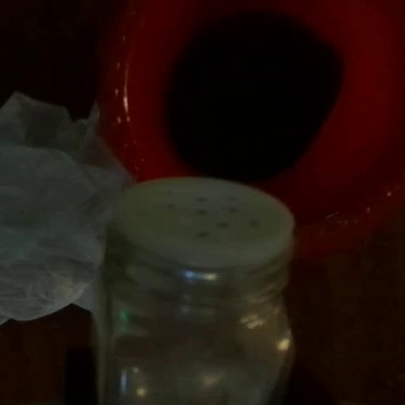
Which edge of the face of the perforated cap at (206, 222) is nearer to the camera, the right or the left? Left
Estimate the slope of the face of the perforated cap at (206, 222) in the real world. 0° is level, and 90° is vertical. 65°
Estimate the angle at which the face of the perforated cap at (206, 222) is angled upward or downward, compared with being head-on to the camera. Up by 61°
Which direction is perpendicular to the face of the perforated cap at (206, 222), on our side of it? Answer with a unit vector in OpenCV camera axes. (0.09, -0.88, -0.46)
